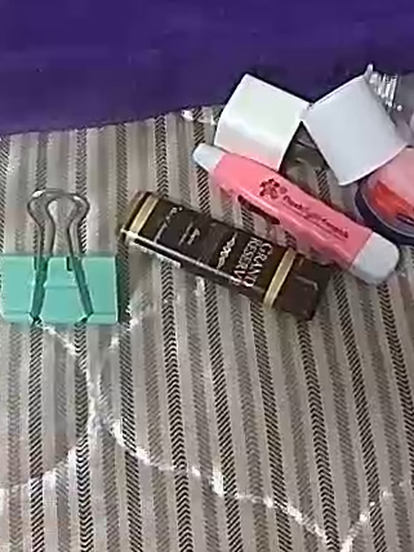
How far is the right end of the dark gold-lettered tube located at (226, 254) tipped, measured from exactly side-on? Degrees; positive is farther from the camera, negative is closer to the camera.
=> -7
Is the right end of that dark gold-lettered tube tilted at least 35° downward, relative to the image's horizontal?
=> no
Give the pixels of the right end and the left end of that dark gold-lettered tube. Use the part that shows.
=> (323, 296) and (130, 208)
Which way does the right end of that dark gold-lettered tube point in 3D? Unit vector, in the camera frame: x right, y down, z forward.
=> x=0.89, y=0.43, z=-0.14
